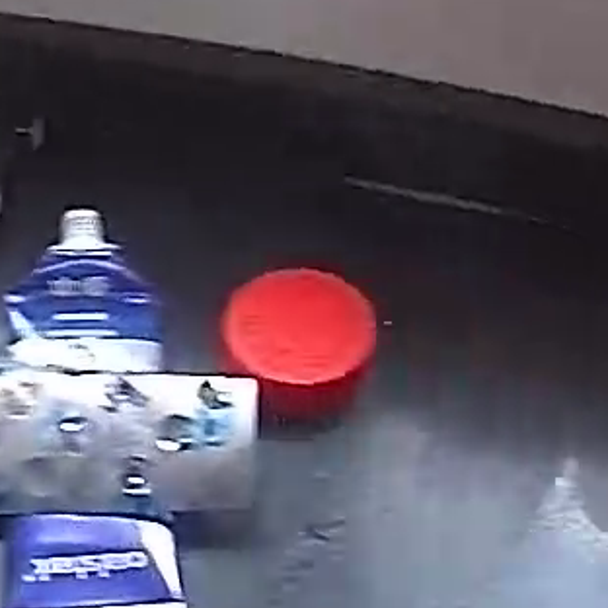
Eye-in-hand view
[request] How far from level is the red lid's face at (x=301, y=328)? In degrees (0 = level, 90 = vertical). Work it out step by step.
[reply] Normal (right, down, forward): [0.03, -0.65, -0.76]
Up: [0.03, -0.65, -0.76]
Result: 0 deg
